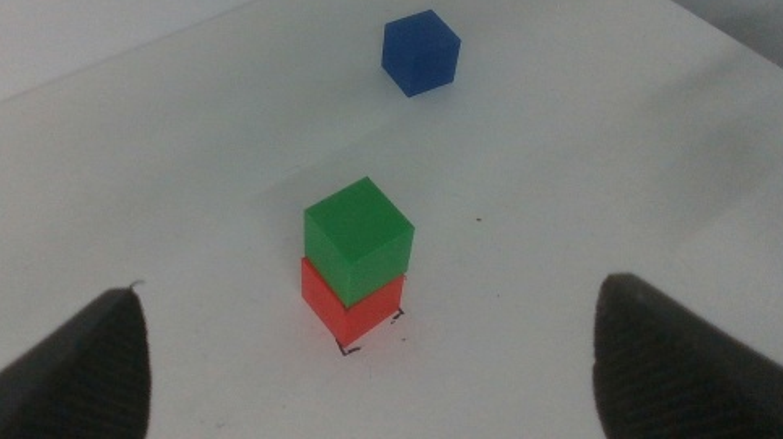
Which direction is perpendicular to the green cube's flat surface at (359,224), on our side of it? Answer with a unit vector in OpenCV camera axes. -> (0.01, -0.53, -0.85)
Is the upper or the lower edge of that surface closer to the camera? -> lower
